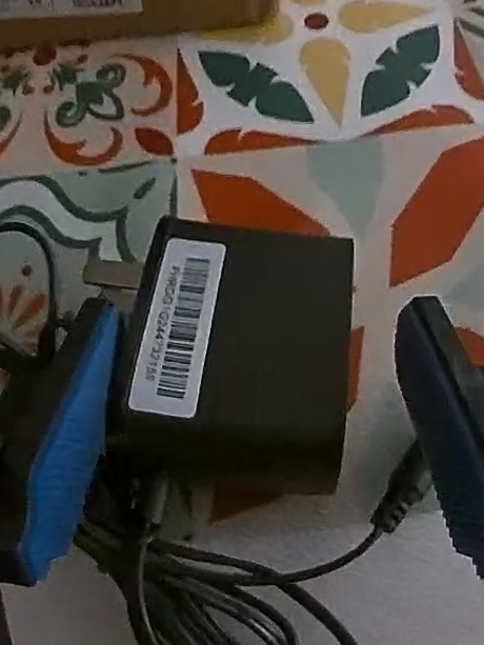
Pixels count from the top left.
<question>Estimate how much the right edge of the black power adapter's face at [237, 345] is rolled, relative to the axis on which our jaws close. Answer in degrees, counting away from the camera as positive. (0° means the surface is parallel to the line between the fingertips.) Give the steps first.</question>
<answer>Normal (right, down, forward): (0.00, -0.45, -0.89)
Line between the fingertips: (1.00, 0.01, -0.02)
Result: 1</answer>
